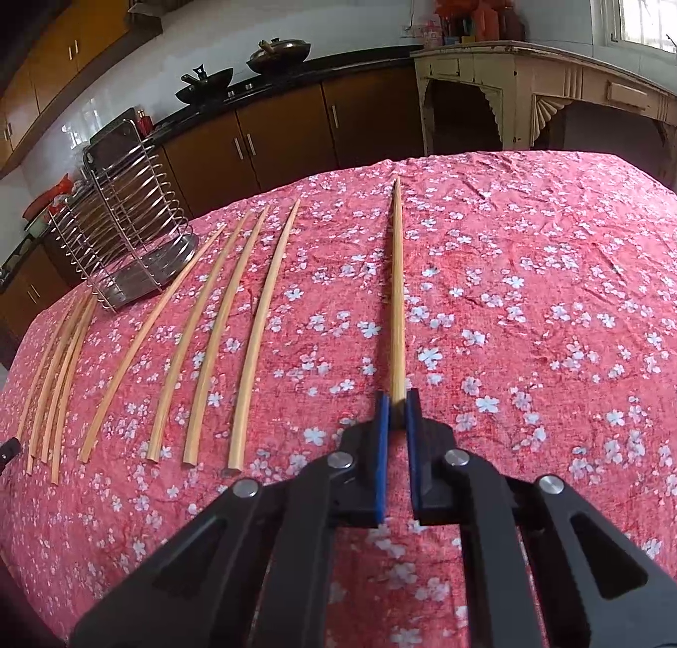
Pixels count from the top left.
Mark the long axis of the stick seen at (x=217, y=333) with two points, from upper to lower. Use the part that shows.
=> (x=267, y=207) and (x=189, y=464)
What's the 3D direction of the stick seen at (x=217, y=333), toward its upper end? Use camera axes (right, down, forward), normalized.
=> [0.00, -0.75, 0.66]
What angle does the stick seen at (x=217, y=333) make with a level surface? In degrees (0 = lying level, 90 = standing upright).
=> 1°
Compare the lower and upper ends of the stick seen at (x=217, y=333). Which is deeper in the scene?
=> The upper end
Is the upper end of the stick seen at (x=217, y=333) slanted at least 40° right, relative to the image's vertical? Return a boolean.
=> False
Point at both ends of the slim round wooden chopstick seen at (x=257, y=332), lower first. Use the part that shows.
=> (x=235, y=469) and (x=297, y=199)
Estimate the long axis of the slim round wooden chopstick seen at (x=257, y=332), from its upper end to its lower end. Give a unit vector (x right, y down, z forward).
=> [-0.02, 0.75, -0.66]
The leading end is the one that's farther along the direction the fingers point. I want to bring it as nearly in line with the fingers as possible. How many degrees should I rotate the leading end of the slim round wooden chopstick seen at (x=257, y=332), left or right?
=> Turn it 7° right
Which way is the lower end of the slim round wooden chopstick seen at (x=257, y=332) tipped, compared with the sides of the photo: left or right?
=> Left
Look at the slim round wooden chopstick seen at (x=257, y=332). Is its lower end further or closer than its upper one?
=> Closer
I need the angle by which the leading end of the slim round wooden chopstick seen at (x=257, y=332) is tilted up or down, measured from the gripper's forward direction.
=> 34° up
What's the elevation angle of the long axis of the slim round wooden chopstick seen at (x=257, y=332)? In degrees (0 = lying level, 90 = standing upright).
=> 1°
